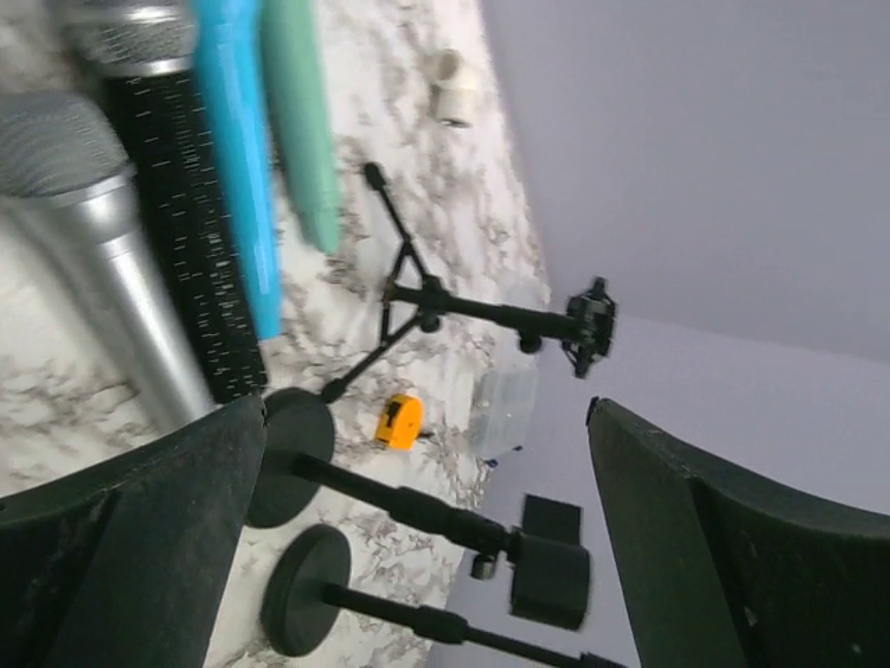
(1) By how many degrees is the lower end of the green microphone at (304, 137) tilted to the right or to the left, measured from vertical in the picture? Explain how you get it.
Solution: Ends: lower (323, 255); upper (283, 0)
Result: to the right by 9 degrees
